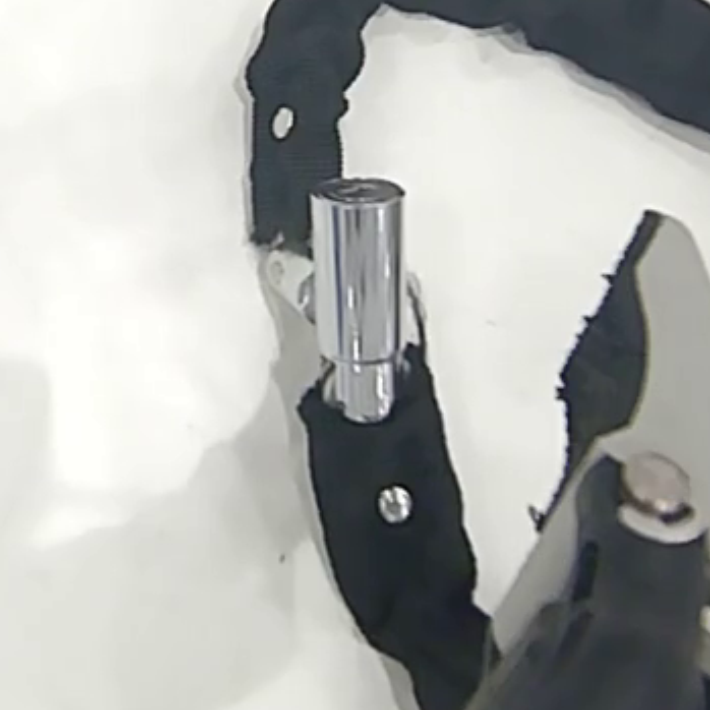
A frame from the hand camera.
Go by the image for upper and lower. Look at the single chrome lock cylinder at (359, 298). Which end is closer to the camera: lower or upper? upper
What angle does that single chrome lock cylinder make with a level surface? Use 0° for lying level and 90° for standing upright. 36 deg
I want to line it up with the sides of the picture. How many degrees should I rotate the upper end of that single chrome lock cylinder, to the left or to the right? turn it 3 deg right
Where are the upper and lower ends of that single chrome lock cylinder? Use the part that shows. (352, 177) and (365, 422)
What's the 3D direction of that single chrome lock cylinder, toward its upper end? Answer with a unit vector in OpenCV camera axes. [-0.03, -0.83, -0.55]
